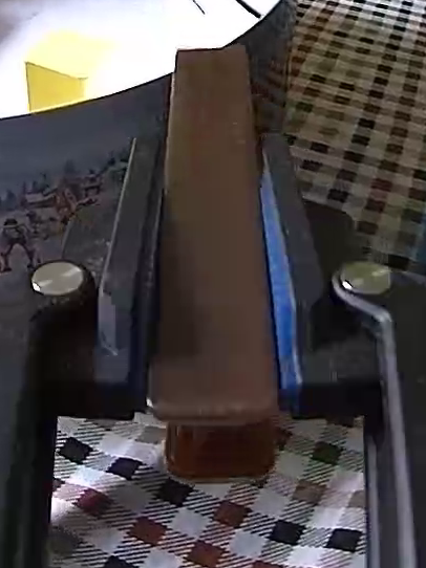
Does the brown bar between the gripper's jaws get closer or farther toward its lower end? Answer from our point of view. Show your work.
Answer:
Ends: lower (213, 471); upper (212, 46)
Axis, upper to lower (right, down, forward): (0.00, 0.84, -0.54)
Result: Closer.
